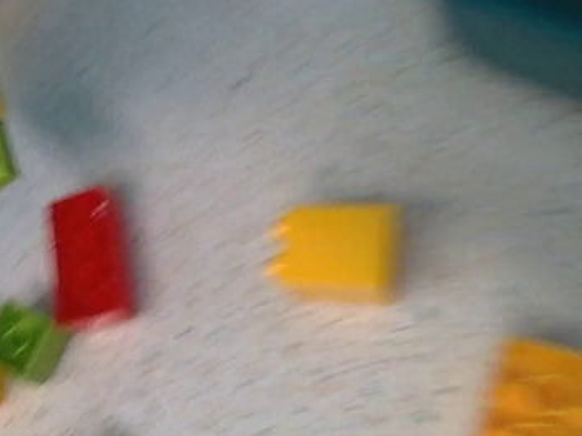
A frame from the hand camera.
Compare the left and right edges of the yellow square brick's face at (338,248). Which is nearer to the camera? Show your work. Normal (right, down, forward): (-0.21, -0.33, -0.92)
Result: right
